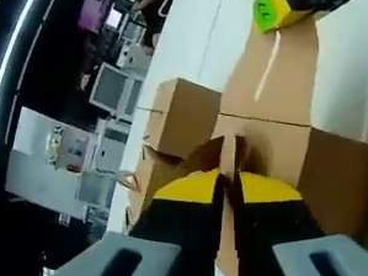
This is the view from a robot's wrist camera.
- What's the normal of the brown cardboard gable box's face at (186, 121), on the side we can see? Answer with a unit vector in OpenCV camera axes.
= (0.31, 0.13, -0.94)
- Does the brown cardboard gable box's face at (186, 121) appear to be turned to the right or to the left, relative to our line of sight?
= To the right
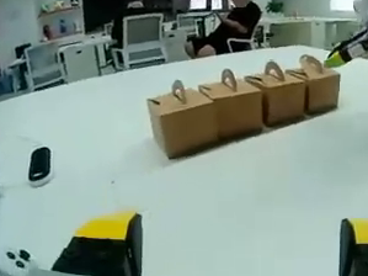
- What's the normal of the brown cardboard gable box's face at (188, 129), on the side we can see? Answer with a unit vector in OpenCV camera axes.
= (0.35, 0.39, -0.85)
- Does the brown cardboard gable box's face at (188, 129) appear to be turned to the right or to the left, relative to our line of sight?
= To the right
